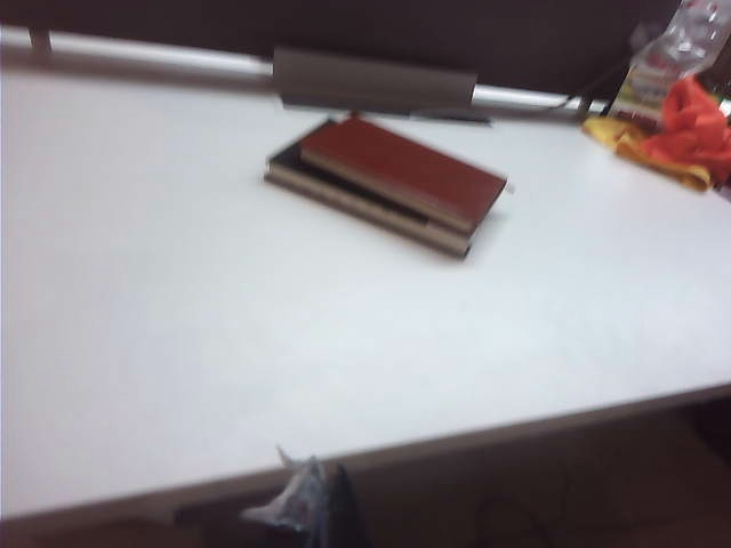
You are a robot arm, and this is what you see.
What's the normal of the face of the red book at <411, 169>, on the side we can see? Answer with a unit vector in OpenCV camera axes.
x=0.22, y=-0.77, z=-0.59
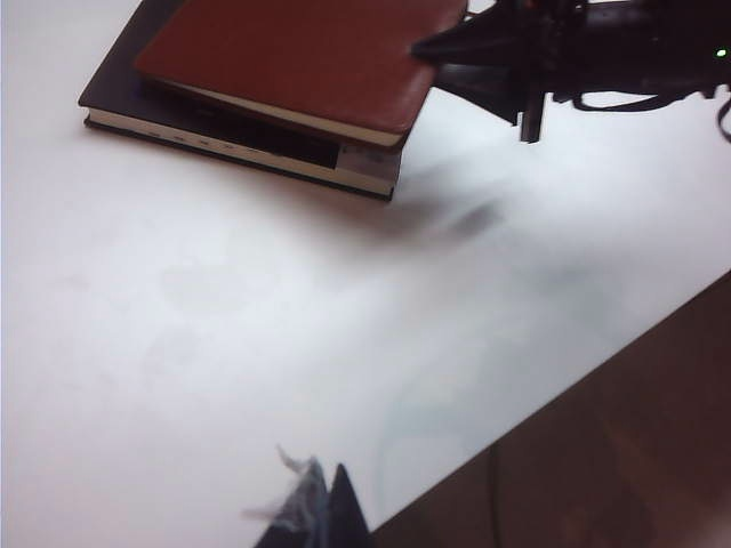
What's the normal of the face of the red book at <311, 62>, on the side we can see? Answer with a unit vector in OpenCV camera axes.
x=-0.12, y=-0.45, z=-0.88
